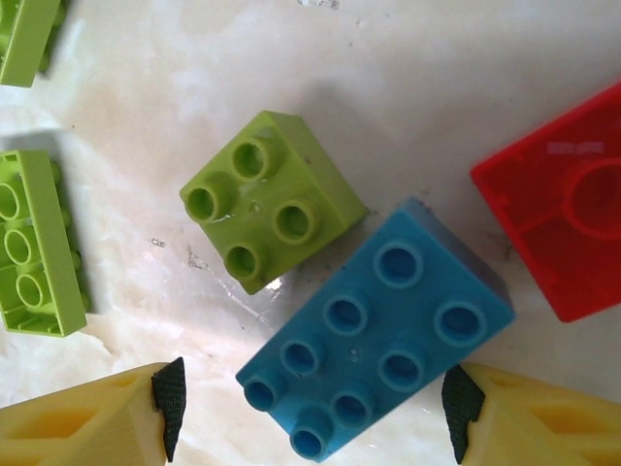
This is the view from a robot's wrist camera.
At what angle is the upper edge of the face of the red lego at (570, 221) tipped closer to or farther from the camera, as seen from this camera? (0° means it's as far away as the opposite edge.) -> closer by 6°
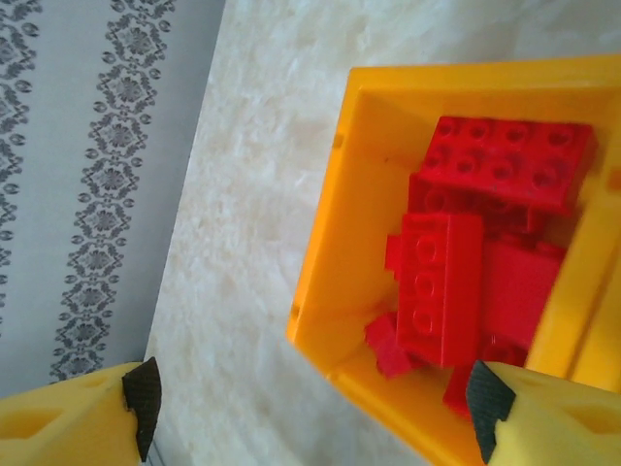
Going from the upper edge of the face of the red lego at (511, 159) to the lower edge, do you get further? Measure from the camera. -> no
